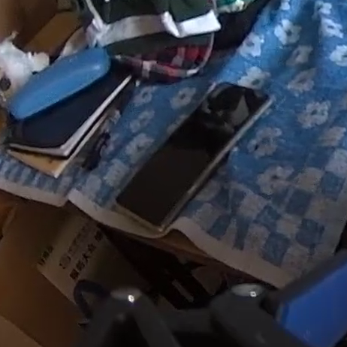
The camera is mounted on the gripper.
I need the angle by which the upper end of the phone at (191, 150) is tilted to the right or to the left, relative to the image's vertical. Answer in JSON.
{"direction": "right", "degrees": 39}
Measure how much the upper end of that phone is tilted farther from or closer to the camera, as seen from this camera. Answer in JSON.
{"direction": "farther", "degrees": 24}
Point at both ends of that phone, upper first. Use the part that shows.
(253, 79) and (133, 225)
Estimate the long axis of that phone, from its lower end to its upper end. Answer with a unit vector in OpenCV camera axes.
x=0.62, y=-0.71, z=0.34
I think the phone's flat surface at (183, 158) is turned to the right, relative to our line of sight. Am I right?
no
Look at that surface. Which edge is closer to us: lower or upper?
the lower edge
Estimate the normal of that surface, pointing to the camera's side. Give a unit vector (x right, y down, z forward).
x=-0.45, y=-0.68, z=-0.58
